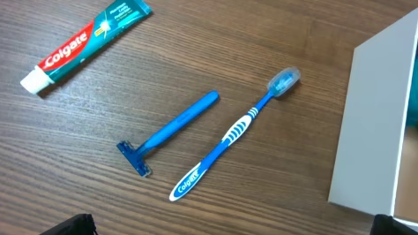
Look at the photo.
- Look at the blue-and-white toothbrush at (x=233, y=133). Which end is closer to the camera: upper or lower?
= lower
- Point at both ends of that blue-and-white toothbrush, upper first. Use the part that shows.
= (x=295, y=67) and (x=171, y=200)
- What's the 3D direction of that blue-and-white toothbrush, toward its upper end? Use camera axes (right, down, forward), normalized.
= x=0.69, y=-0.71, z=0.15
